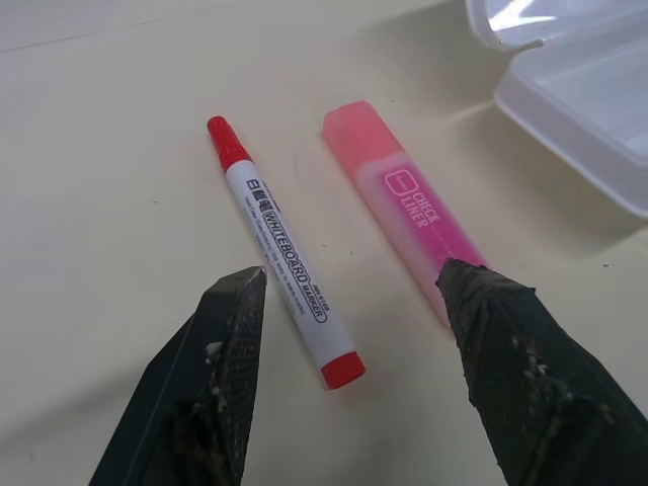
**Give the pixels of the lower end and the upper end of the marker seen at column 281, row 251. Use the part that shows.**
column 348, row 383 and column 213, row 117

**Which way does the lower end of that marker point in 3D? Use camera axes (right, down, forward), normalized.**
x=0.44, y=0.77, z=-0.47

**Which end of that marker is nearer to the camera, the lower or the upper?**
The lower end.

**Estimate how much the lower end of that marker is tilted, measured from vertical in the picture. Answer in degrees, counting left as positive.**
-27

